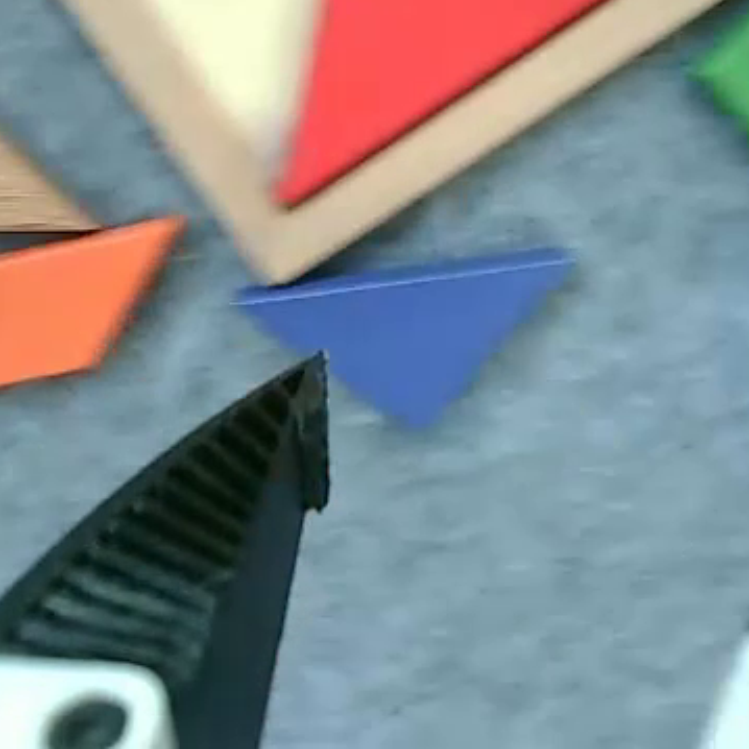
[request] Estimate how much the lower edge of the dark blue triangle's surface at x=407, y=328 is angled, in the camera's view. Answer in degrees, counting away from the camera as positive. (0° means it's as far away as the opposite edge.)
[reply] 20
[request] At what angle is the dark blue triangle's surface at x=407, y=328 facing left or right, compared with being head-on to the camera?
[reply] 3 degrees left
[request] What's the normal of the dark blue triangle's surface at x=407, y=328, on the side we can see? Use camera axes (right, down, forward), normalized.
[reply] [-0.08, 0.39, -0.92]
